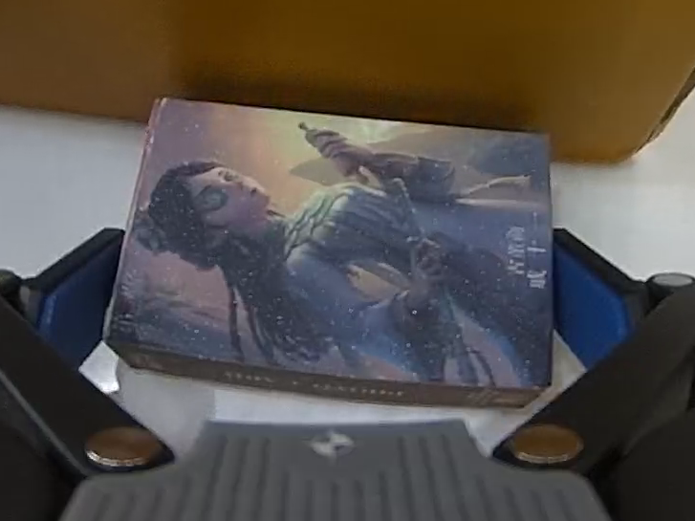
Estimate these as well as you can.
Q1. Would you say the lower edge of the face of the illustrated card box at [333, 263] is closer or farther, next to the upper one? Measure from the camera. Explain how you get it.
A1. Normal (right, down, forward): [0.02, -0.31, -0.95]
Result: closer

